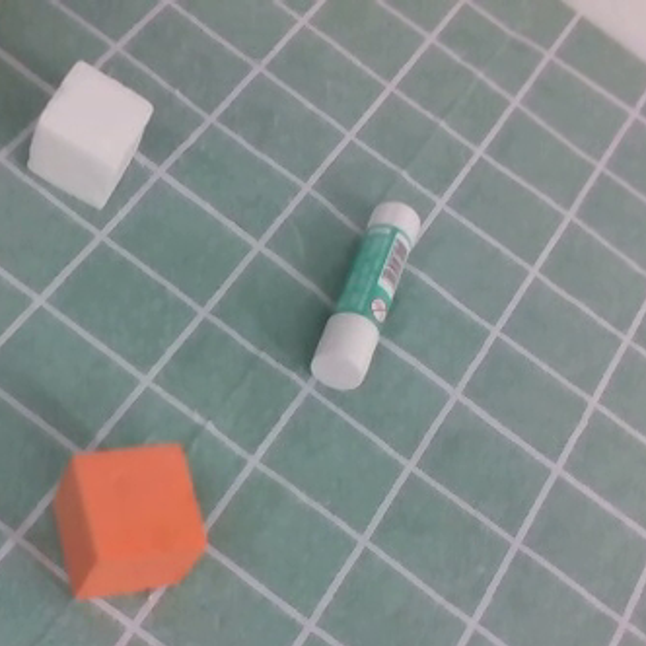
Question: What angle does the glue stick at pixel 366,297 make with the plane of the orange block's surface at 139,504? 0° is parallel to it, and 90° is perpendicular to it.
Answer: 2 degrees

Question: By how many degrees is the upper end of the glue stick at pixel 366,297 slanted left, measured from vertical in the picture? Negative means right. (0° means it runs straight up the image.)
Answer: -22

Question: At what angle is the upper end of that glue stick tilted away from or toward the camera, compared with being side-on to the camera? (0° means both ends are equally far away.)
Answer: away by 42 degrees

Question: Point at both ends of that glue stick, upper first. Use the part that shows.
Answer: 404,204 and 330,387

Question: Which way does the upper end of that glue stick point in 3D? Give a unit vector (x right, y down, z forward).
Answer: (0.29, -0.71, 0.65)

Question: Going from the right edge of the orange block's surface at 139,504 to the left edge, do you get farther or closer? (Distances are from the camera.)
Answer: closer

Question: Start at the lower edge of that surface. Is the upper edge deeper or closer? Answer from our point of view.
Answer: deeper

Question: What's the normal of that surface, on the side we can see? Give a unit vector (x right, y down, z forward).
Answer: (0.41, -0.49, -0.77)

